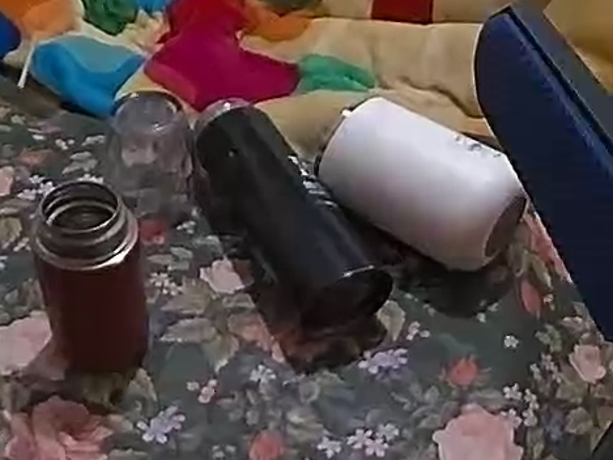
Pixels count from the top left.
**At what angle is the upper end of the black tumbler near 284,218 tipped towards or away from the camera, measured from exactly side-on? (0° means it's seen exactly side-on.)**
41° away.

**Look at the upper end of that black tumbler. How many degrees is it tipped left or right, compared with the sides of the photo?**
35° left.

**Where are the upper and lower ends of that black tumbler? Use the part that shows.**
209,109 and 360,324

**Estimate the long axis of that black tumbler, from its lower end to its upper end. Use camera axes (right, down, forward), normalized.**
(-0.45, -0.64, 0.62)

